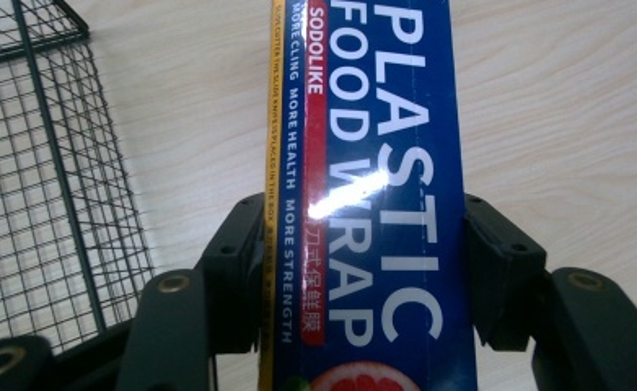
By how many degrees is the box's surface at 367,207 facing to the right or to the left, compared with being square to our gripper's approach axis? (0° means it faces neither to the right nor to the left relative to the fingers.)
Right by 7°
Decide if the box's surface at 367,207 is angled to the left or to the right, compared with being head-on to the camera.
Right
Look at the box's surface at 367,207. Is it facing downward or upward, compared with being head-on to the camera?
Up
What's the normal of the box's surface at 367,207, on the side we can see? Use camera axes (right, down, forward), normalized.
[0.09, -0.25, -0.96]
